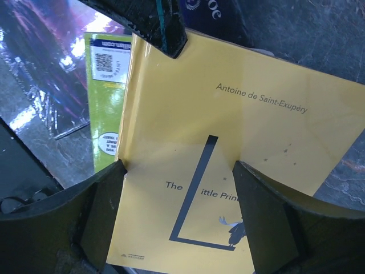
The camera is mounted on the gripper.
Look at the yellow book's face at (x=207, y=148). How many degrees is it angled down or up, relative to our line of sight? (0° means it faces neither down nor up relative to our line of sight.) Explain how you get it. Normal (right, down, forward): (0.02, 0.47, -0.88)
Result: Down by 31 deg.
